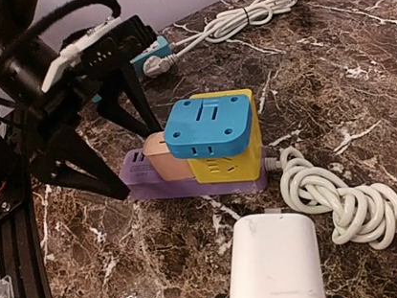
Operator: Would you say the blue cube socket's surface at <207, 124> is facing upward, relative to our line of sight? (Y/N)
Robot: Y
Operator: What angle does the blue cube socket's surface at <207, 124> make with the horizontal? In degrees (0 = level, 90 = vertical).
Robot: 2°
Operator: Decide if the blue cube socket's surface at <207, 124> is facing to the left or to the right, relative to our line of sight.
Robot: left
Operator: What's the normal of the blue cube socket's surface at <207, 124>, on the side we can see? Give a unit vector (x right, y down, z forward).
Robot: (-0.28, -0.64, -0.71)
